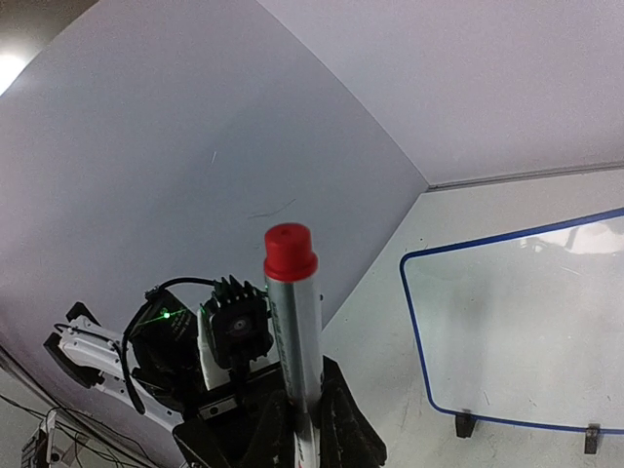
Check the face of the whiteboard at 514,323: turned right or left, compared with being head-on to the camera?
Left
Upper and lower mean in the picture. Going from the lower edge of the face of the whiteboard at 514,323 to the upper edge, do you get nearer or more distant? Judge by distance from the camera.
Nearer
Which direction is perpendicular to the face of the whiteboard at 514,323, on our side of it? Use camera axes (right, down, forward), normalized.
(-0.79, 0.21, -0.58)
